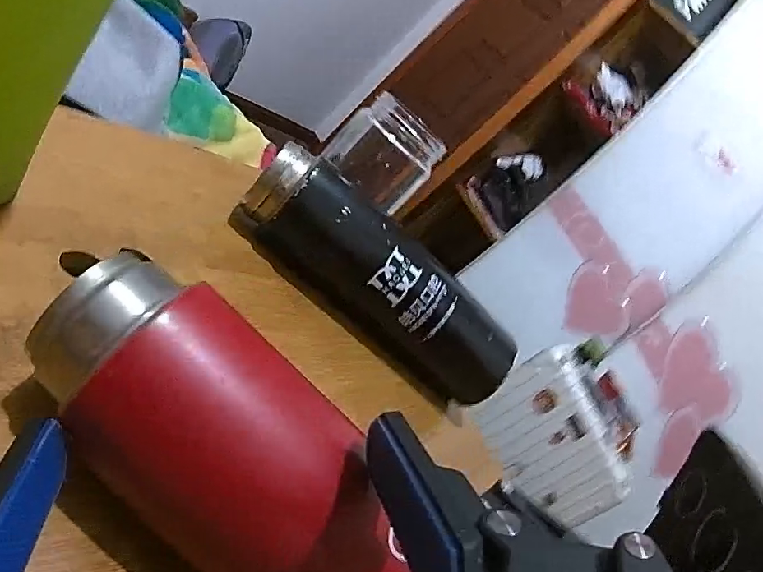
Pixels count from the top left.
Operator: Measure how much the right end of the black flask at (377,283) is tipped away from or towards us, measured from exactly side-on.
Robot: 20 degrees away
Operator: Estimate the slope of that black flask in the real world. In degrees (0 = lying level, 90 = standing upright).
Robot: 1 degree
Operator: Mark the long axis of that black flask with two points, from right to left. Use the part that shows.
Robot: (491,394) and (257,178)
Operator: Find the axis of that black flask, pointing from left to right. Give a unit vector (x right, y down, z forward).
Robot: (0.70, 0.63, 0.32)
